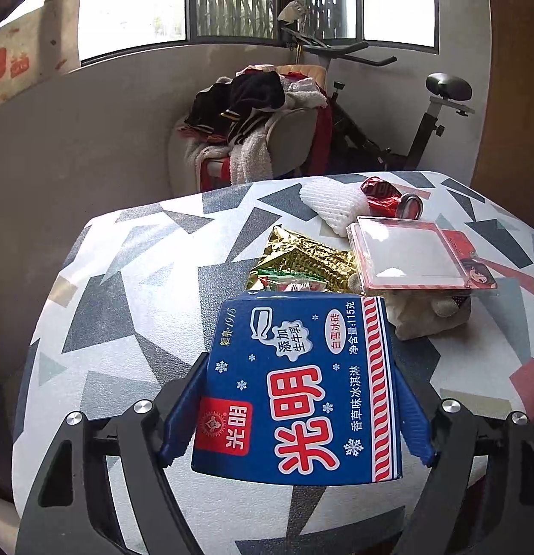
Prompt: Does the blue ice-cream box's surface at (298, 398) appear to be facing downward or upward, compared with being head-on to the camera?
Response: upward

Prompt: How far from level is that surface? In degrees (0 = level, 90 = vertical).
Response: 8 deg

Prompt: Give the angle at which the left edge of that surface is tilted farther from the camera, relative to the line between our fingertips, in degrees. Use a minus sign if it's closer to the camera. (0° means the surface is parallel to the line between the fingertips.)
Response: 4

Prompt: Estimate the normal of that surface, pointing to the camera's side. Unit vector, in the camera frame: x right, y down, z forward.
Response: x=-0.14, y=-0.64, z=-0.75

